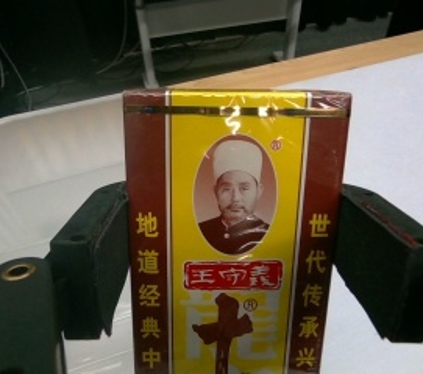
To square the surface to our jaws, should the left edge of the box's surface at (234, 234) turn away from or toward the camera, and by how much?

0 degrees

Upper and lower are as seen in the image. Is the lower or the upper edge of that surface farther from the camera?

the lower edge

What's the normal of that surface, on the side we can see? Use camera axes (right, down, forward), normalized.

x=0.04, y=0.18, z=-0.98

